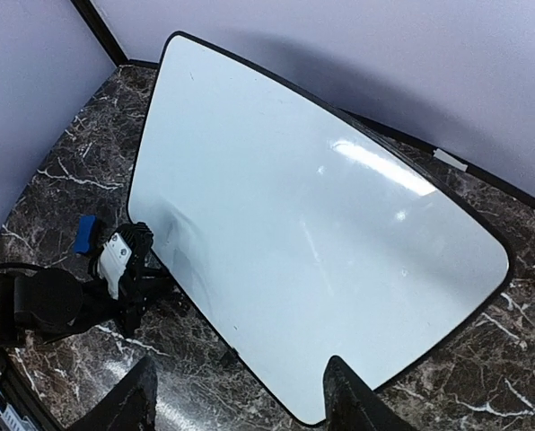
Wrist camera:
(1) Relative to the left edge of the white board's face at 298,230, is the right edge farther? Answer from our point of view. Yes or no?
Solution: no
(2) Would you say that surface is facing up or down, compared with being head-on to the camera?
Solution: down
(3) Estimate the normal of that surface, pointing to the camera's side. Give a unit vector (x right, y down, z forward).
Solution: (-0.59, 0.19, -0.78)
